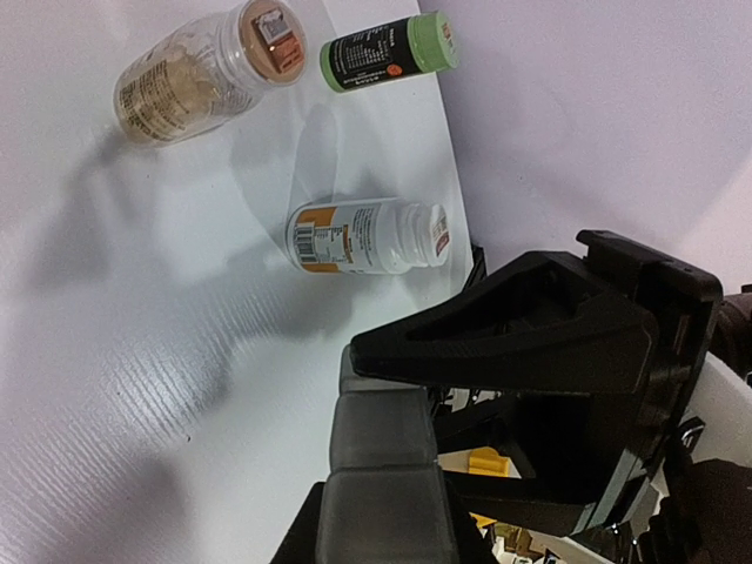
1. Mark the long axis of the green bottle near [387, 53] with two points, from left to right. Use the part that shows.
[323, 73] and [453, 36]
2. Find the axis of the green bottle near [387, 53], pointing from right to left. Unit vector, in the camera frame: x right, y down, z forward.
[-0.88, 0.02, 0.48]
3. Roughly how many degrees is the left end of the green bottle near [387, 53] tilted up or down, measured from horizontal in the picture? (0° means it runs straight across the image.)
16 degrees down
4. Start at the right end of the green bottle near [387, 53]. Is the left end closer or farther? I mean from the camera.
farther
